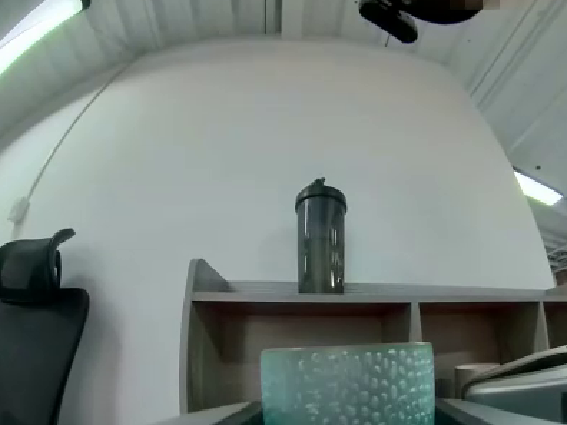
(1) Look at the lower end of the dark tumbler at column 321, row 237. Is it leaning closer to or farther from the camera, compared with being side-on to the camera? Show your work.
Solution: Ends: lower column 319, row 292; upper column 323, row 179
Axis, upper to lower (right, down, forward): [-0.08, 0.87, -0.48]
Result: Closer to the camera.
